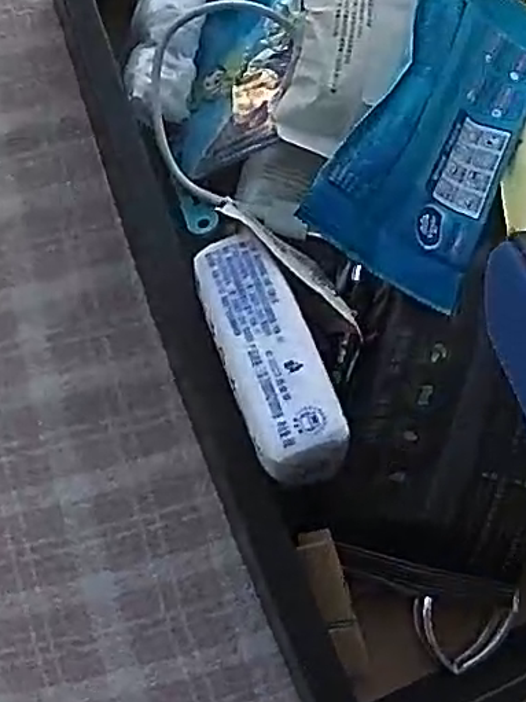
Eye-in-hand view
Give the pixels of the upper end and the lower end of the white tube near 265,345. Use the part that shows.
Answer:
223,205 and 309,484
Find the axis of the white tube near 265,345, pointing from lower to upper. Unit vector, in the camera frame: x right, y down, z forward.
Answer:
(-0.27, -0.90, 0.33)
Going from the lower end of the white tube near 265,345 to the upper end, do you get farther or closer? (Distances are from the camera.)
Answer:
Farther.
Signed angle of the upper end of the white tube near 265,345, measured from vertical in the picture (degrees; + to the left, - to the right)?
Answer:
17
